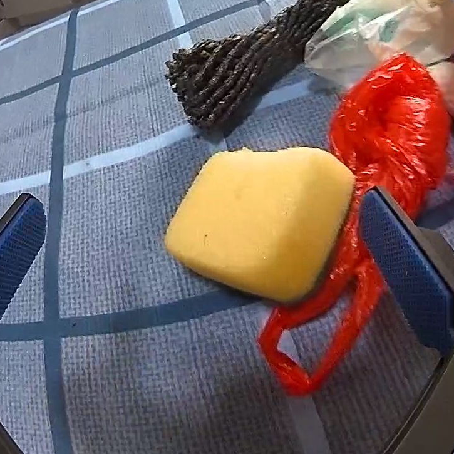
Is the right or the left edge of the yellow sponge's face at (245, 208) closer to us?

Right.

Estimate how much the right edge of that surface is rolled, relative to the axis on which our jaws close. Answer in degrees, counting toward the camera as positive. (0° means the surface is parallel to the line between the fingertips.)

39

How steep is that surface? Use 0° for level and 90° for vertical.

23°.

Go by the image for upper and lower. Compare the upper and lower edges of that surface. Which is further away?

Upper.

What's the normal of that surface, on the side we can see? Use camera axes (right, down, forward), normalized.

[-0.57, -0.27, -0.78]

